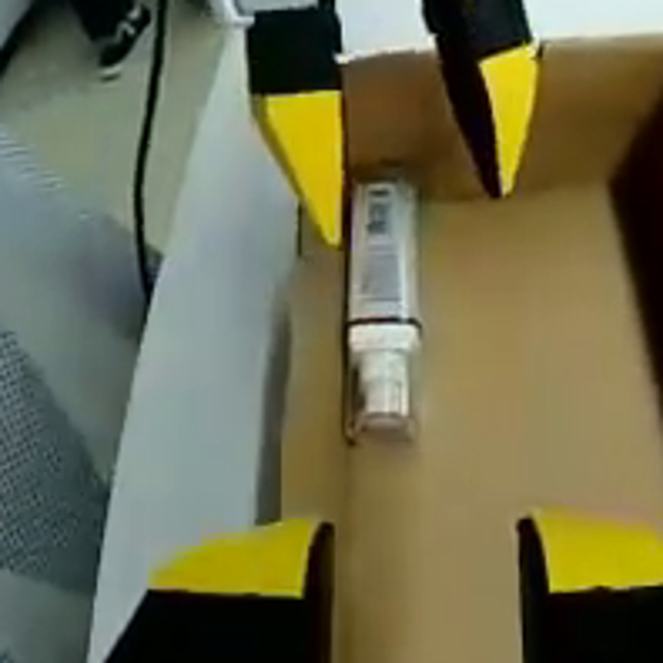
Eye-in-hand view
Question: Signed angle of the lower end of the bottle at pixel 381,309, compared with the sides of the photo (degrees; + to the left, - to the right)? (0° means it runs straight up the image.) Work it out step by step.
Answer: Ends: lower 382,437; upper 382,182
Result: 0

